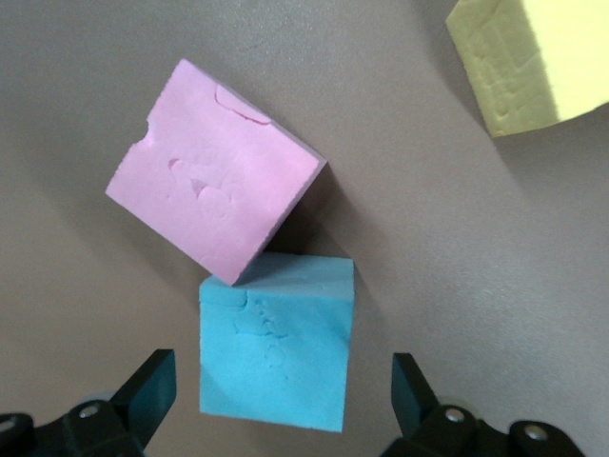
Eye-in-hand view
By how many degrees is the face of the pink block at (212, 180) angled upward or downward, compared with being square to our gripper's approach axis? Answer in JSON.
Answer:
{"direction": "down", "degrees": 5}
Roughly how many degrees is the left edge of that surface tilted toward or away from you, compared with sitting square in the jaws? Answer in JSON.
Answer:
{"direction": "away", "degrees": 7}
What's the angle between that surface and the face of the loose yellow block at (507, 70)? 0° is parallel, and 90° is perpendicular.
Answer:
89°
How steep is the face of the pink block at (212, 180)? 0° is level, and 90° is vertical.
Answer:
1°
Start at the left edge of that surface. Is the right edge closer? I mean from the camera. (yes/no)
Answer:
Yes
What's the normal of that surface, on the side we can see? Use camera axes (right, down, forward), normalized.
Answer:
[-0.12, 0.17, -0.98]
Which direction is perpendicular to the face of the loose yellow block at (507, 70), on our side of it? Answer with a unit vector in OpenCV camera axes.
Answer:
[-0.90, 0.39, 0.17]
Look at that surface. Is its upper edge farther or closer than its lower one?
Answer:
Closer
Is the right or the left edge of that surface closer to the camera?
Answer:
The right edge
